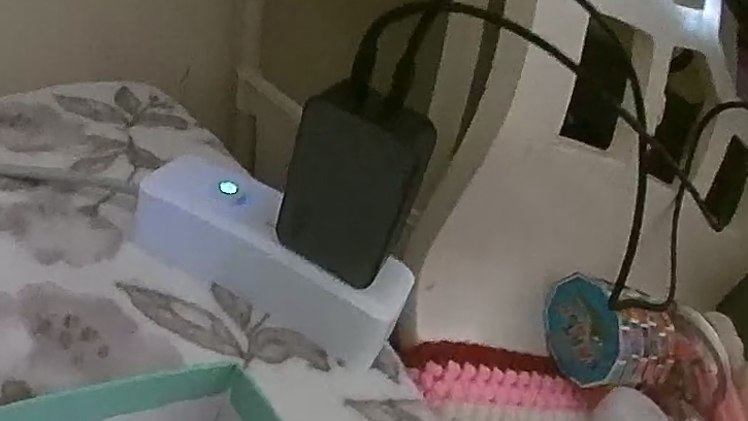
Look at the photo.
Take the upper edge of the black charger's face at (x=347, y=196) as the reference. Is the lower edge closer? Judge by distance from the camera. No
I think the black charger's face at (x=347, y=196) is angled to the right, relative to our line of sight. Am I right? No
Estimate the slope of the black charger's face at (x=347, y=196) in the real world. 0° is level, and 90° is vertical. 88 degrees
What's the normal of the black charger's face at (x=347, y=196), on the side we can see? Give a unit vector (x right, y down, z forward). x=-0.28, y=0.39, z=-0.88
